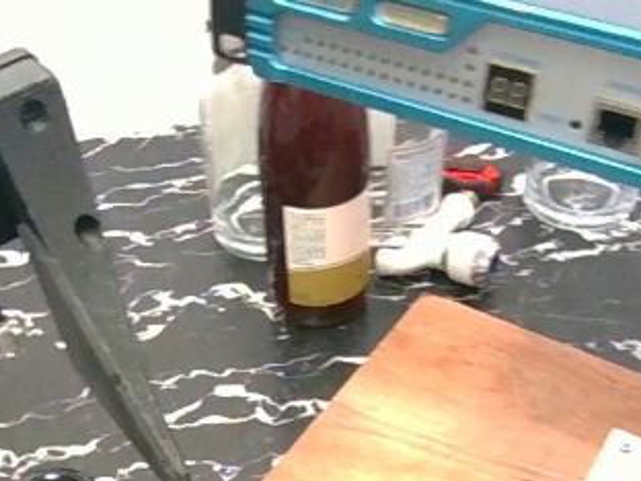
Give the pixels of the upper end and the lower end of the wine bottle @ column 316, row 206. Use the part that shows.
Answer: column 307, row 79 and column 325, row 325
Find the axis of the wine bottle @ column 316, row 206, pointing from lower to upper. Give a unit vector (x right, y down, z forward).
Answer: (-0.06, -0.85, -0.52)
